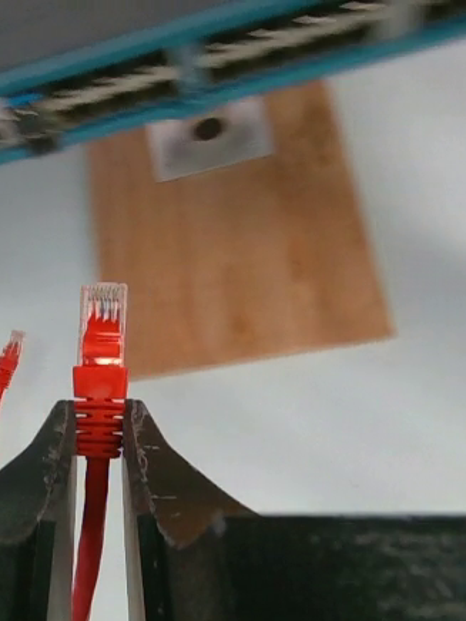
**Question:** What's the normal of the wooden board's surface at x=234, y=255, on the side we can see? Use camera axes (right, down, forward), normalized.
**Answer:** (-0.08, -0.30, -0.95)

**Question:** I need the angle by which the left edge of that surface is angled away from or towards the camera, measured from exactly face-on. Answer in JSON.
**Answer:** {"direction": "away", "degrees": 5}

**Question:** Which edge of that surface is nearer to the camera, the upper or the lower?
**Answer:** The lower edge.

